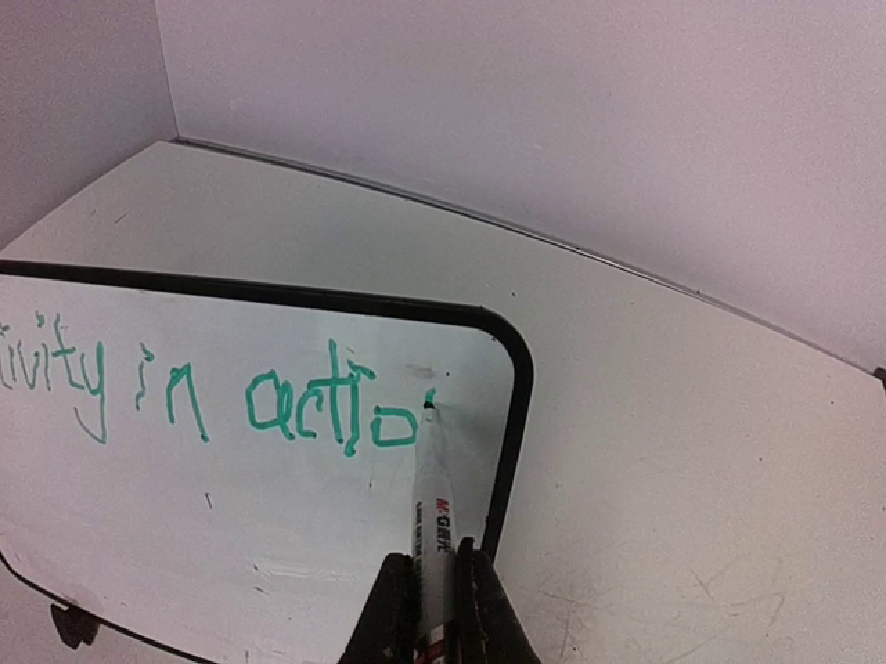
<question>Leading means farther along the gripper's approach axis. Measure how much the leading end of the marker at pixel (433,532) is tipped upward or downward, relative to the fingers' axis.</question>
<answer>Down by 6°</answer>
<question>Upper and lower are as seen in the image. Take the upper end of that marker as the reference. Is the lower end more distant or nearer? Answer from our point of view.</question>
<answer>Nearer</answer>
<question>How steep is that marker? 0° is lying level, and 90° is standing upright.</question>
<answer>27°</answer>
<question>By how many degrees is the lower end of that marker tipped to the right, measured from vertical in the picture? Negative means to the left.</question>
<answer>2</answer>
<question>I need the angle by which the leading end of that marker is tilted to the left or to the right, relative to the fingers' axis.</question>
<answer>Left by 1°</answer>
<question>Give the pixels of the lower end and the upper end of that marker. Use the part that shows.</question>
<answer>(439,663) and (428,401)</answer>
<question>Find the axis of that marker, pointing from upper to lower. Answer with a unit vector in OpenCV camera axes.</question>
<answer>x=0.05, y=0.34, z=-0.94</answer>
